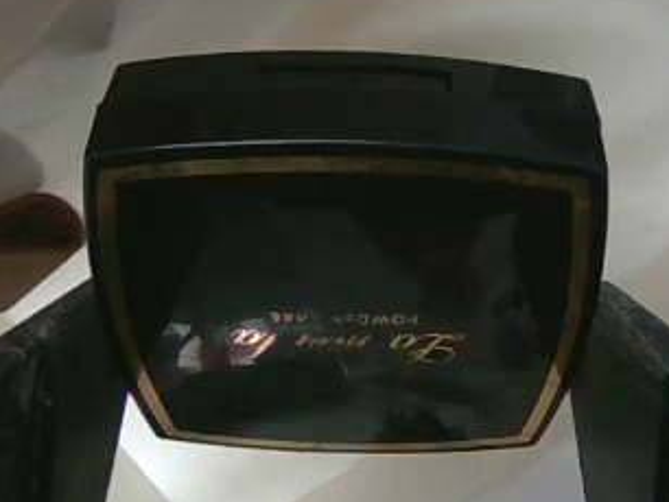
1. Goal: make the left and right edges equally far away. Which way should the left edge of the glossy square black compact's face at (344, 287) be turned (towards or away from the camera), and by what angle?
turn it 1° towards the camera
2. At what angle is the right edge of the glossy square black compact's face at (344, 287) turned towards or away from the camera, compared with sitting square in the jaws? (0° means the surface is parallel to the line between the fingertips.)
1° away
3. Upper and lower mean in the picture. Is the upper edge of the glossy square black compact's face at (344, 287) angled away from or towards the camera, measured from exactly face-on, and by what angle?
39° towards
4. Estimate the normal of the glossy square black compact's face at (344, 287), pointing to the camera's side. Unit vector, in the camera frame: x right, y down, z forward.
(-0.02, 0.60, -0.80)
